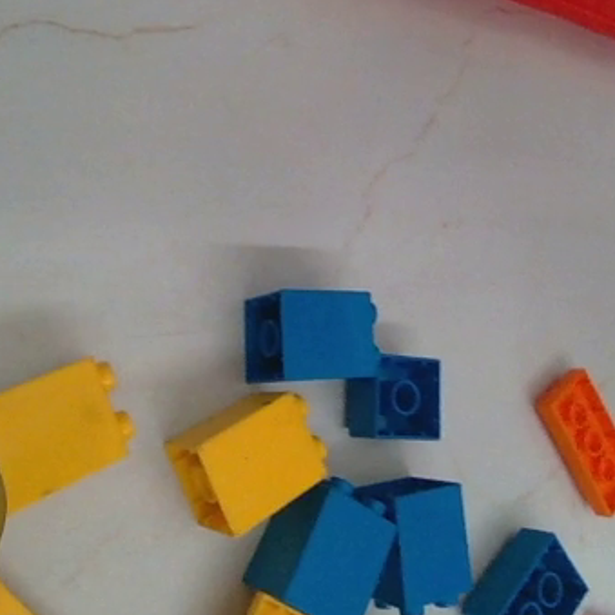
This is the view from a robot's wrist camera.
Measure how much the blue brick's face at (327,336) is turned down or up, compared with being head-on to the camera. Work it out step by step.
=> Normal (right, down, forward): [0.50, -0.11, -0.86]
Result: 5 degrees up.
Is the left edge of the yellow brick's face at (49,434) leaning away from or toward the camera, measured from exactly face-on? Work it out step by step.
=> Normal (right, down, forward): [0.50, -0.12, -0.86]
Result: Toward the camera.
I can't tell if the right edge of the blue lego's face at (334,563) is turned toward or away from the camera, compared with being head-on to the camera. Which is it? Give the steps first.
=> Normal (right, down, forward): [0.48, -0.10, -0.87]
Result: Away from the camera.
